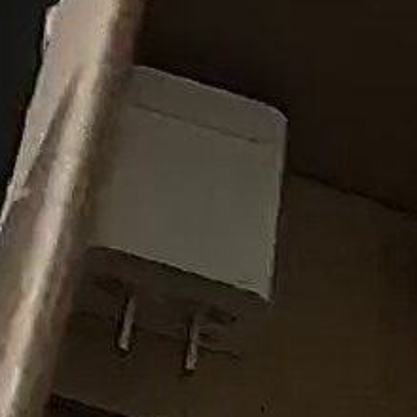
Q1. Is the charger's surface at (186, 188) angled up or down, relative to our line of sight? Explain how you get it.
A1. Normal (right, down, forward): [0.30, -0.56, -0.77]
Result: up

